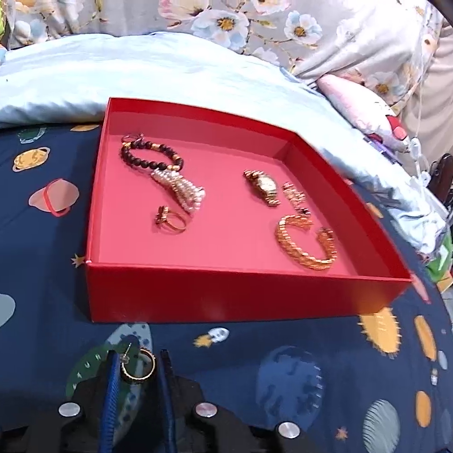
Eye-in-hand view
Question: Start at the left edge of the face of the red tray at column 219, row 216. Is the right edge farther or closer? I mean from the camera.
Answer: Farther.

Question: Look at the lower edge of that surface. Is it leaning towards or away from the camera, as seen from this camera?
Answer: Towards.

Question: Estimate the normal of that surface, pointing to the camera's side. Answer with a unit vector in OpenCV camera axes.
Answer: (0.34, -0.71, -0.61)

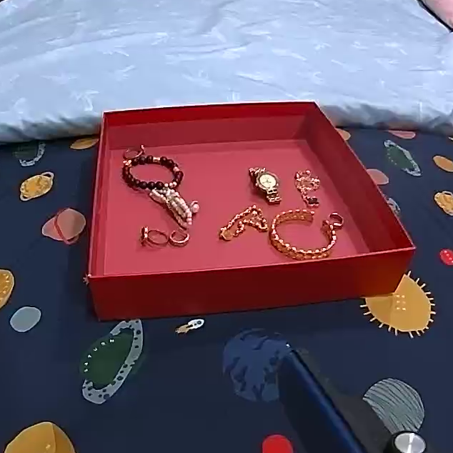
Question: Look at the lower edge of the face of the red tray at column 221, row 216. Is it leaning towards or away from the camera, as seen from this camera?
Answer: Towards.

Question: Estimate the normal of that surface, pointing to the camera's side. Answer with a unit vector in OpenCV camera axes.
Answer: (0.06, -0.74, -0.67)

